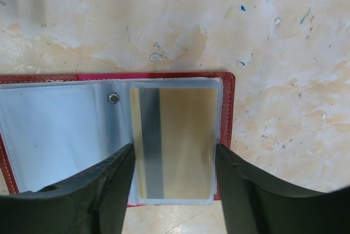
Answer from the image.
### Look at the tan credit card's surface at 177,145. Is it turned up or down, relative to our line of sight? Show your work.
Normal (right, down, forward): (0.02, 0.34, -0.94)
Result: Down

